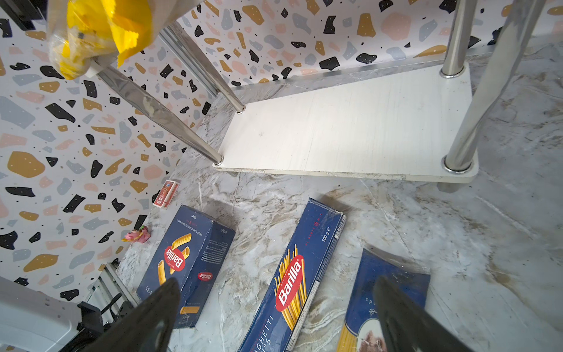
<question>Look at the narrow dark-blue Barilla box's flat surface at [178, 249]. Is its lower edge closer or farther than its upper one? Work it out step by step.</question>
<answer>Normal (right, down, forward): x=-0.48, y=-0.43, z=-0.76
Result: Closer</answer>
